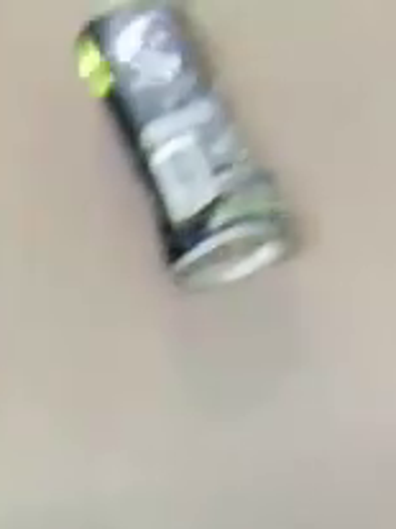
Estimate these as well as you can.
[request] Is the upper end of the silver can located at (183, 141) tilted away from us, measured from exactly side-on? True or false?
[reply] true
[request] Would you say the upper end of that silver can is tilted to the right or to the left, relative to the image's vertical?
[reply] left
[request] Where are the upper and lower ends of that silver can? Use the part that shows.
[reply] (115, 8) and (244, 278)
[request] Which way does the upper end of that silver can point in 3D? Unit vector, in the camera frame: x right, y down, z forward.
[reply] [-0.36, -0.90, 0.25]
